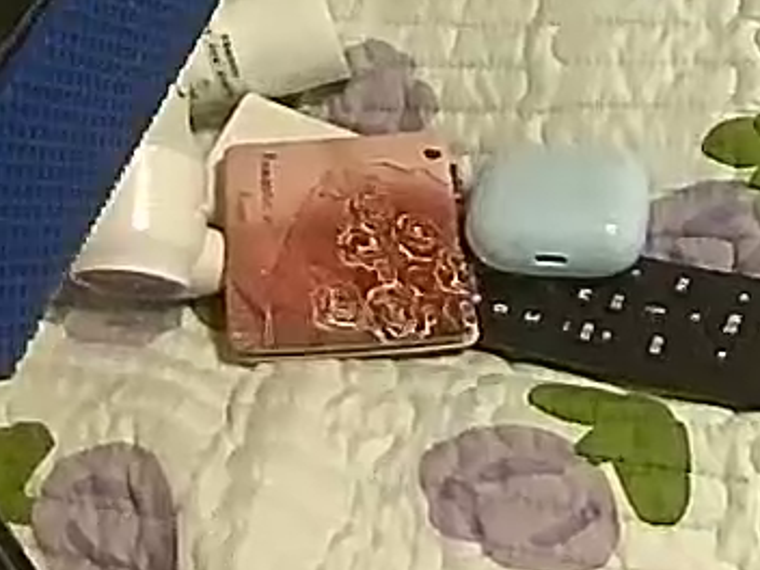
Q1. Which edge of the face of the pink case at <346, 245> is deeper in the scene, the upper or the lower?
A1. upper

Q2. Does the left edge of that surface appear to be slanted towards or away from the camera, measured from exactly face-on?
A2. away

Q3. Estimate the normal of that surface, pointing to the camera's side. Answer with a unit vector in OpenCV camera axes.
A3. x=-0.14, y=-0.48, z=-0.86

